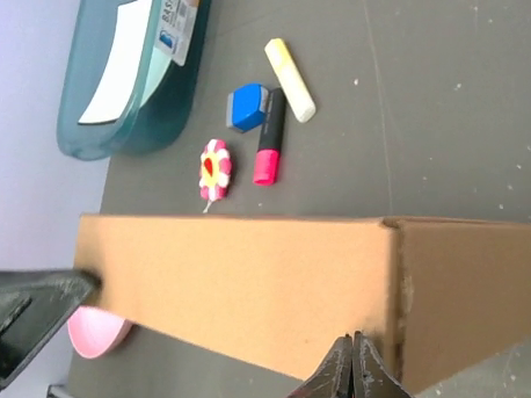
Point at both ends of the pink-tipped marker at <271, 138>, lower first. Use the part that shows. <262, 185> and <280, 88>
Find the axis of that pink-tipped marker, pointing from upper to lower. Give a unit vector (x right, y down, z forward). [-0.18, 0.94, -0.30]
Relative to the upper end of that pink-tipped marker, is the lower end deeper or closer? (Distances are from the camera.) closer
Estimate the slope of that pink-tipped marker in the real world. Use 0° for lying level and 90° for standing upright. 3°
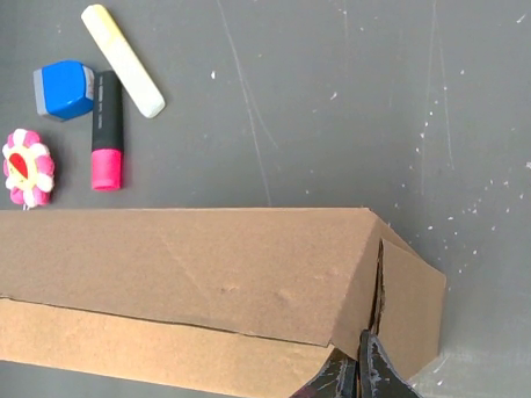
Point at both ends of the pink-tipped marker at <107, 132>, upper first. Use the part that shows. <108, 70> and <106, 191>
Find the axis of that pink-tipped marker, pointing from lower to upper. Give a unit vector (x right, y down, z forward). [0.00, -0.97, 0.26]
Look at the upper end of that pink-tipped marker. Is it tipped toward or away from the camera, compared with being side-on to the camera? away
